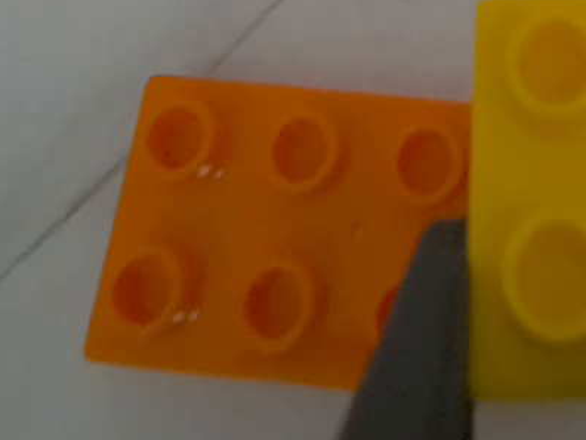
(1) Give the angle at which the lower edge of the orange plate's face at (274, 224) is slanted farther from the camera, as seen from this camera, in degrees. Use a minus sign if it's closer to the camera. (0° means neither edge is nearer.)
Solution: 2
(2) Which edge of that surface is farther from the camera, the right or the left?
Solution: The left edge.
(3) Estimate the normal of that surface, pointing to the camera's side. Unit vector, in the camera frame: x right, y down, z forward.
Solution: (-0.27, 0.04, -0.96)
